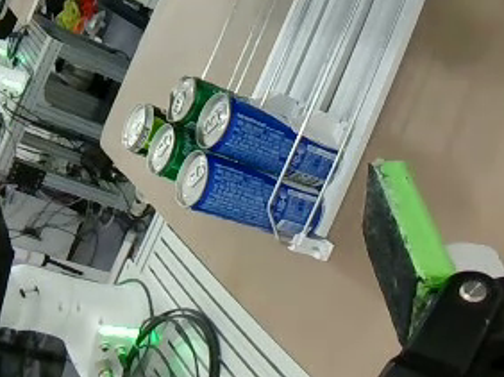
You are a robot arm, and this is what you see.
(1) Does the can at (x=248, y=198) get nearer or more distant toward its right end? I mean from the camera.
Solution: more distant
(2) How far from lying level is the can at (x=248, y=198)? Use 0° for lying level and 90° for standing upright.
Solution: 86 degrees
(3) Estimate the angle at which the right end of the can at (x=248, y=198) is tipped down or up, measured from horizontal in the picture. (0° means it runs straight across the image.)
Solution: down by 17 degrees
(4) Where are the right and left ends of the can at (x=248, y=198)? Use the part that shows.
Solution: (x=318, y=219) and (x=177, y=176)
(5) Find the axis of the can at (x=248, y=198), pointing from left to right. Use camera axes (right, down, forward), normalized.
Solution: (0.83, 0.27, 0.50)
